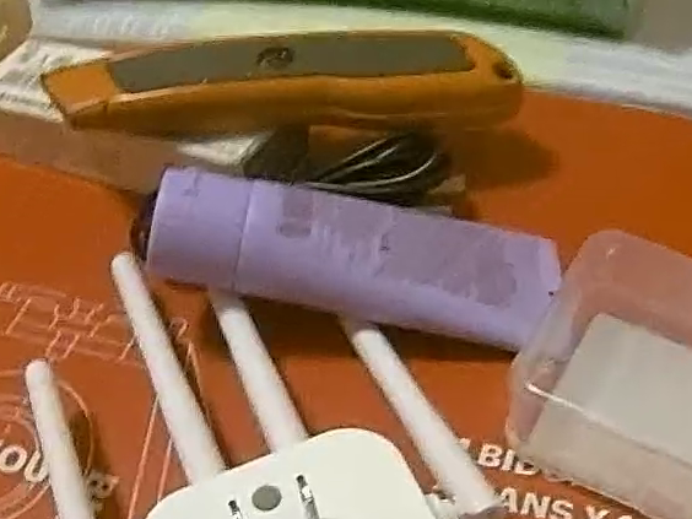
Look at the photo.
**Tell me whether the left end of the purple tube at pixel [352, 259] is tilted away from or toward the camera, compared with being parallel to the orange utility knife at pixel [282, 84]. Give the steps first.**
Ends: left [145, 220]; right [557, 304]
Axis, right to left (right, down, forward): x=-0.96, y=-0.19, z=-0.21
Other ends: left [42, 99]; right [524, 84]
Other axis, right to left: x=-1.00, y=0.01, z=0.02
Result: toward

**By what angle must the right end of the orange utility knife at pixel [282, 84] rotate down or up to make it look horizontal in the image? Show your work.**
Ends: right [524, 84]; left [42, 99]
Result: turn it down by 2°

